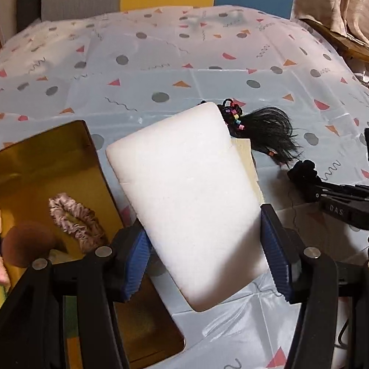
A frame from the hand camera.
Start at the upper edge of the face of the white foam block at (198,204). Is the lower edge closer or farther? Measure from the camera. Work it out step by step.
Normal (right, down, forward): [0.19, 0.10, -0.98]
Result: Farther

